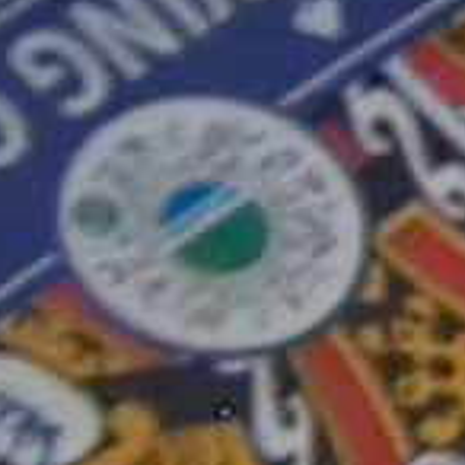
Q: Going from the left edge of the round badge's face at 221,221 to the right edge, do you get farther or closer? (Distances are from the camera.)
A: closer
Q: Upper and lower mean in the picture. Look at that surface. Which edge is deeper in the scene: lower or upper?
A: the lower edge
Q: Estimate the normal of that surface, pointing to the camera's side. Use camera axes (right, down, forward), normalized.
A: [-0.53, 0.28, -0.80]
